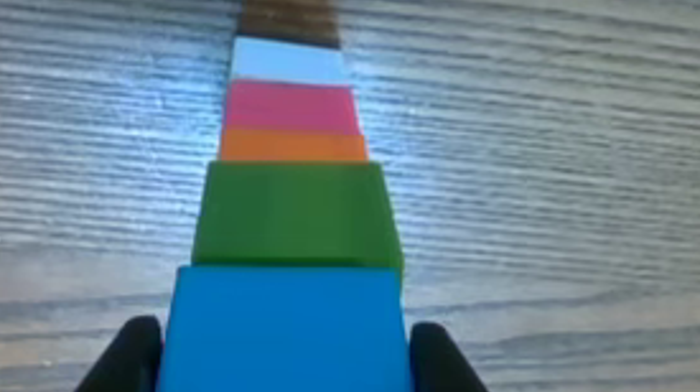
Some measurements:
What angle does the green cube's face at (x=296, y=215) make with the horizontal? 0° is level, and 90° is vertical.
80°
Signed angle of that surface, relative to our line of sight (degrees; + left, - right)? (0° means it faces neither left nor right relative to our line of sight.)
0
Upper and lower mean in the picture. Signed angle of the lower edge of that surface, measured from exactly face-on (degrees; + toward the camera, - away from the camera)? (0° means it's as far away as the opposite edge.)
51
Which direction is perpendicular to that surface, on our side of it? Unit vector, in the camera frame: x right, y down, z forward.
[0.04, -0.79, -0.61]
